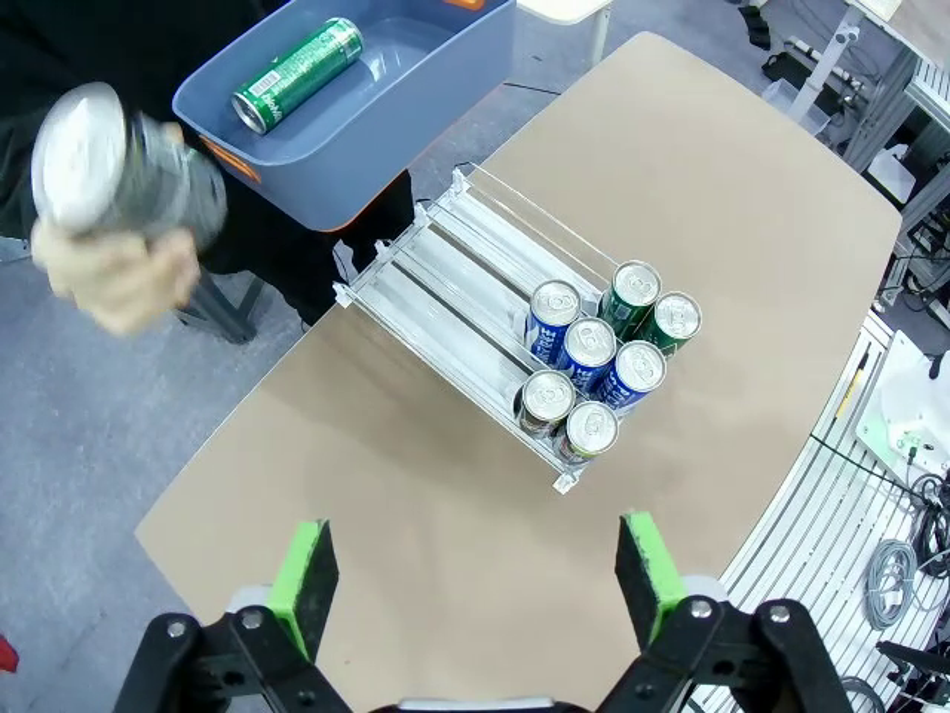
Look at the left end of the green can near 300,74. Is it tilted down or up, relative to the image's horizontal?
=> Down
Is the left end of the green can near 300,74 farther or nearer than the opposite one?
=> Nearer
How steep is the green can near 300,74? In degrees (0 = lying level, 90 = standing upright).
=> 2 deg
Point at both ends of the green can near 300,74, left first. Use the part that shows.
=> 243,121 and 359,30
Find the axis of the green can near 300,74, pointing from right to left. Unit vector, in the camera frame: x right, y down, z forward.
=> [-0.61, 0.75, -0.25]
